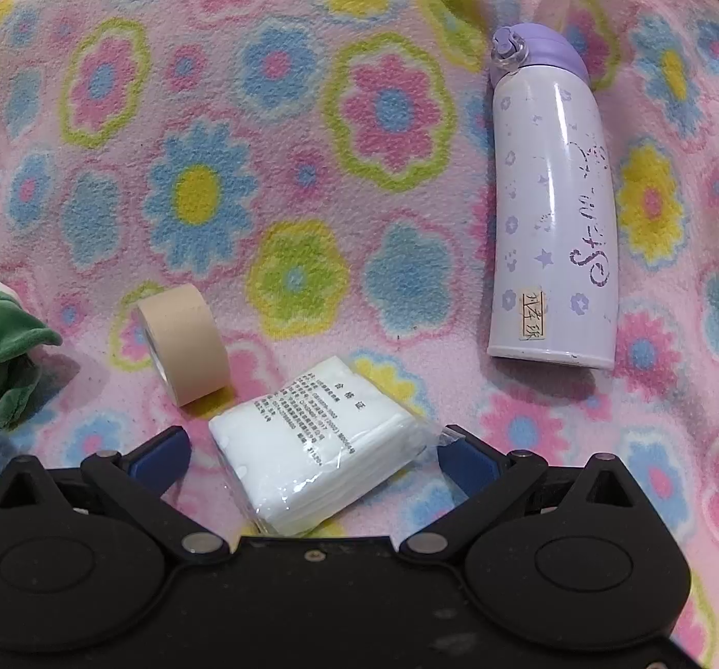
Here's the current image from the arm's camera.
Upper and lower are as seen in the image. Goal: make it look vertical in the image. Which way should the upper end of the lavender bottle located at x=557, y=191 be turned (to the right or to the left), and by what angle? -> turn it right by 4 degrees
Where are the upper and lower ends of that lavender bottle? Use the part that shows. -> x=530, y=22 and x=551, y=363
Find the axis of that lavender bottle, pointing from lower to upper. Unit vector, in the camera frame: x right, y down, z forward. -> (0.15, -0.99, 0.06)
